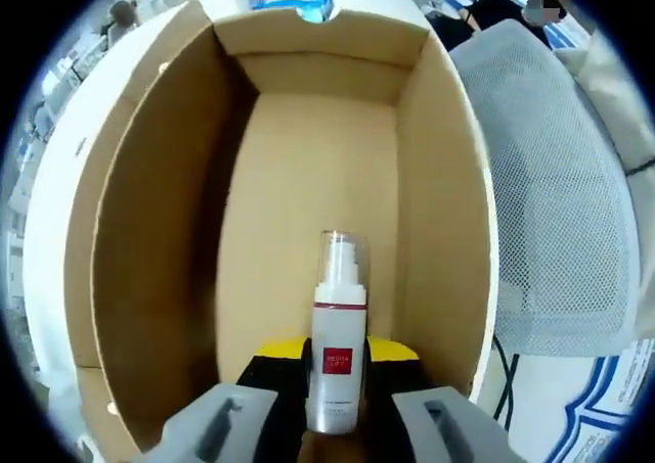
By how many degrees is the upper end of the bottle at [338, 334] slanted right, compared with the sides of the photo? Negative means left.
2
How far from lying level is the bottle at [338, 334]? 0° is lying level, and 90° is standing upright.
13 degrees
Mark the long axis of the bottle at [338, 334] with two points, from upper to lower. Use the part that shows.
[341, 231] and [334, 434]
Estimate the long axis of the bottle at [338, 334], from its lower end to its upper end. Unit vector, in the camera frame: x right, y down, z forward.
(0.05, -0.91, 0.40)
